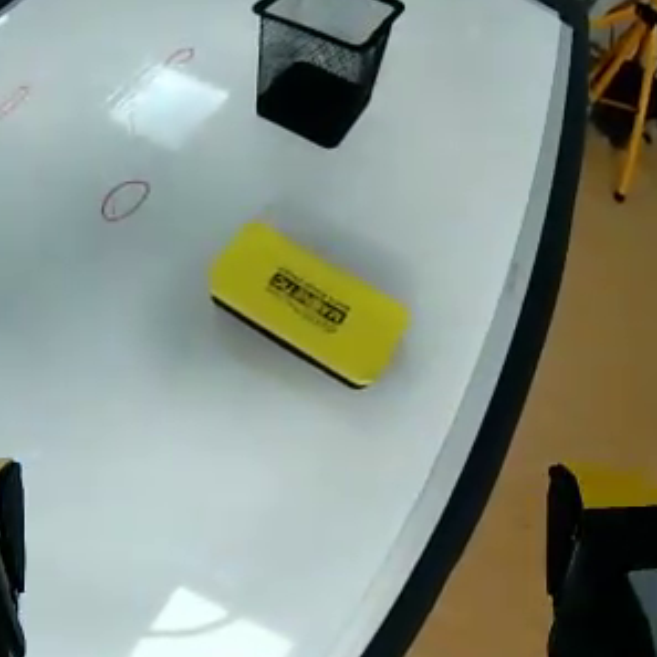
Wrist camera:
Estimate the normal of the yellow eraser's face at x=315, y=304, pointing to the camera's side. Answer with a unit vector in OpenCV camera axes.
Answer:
(0.13, -0.28, -0.95)
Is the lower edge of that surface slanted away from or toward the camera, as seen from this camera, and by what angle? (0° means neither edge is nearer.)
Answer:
19° toward
